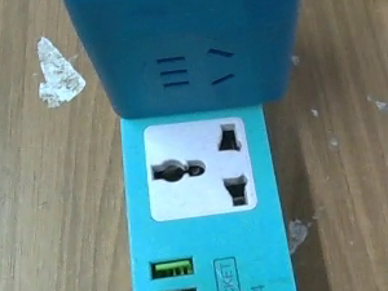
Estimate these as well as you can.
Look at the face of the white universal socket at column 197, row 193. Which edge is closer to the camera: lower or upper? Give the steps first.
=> Normal (right, down, forward): (-0.02, -0.43, -0.90)
Result: Lower
